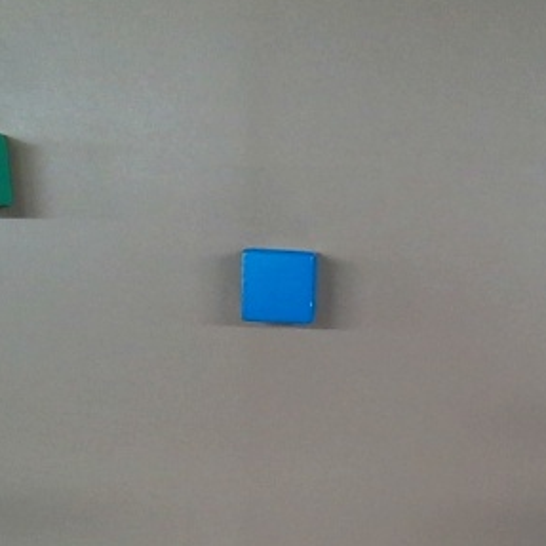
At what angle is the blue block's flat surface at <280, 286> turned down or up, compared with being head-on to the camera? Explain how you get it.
Normal (right, down, forward): [-0.11, 0.06, -0.99]
Result: Down by 4 degrees

